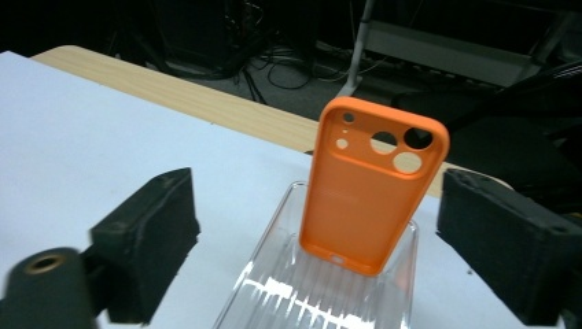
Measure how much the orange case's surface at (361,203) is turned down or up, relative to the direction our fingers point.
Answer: 21 degrees down.
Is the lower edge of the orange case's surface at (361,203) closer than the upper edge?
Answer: No.
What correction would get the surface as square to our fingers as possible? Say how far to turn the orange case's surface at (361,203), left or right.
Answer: Turn it 22 degrees right.
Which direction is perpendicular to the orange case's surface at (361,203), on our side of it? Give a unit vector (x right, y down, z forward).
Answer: [-0.35, 0.59, -0.73]
